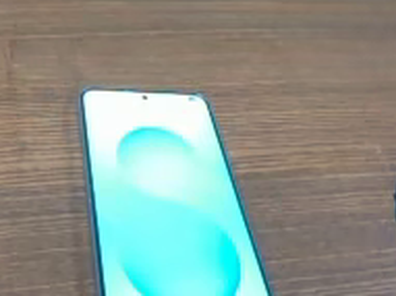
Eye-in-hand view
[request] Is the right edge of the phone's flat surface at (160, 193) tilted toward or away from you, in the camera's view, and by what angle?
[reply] 17° away
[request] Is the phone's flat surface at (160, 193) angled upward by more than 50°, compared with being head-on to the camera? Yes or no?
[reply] no
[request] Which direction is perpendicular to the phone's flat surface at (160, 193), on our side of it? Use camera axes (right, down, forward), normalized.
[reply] x=0.26, y=-0.67, z=-0.70
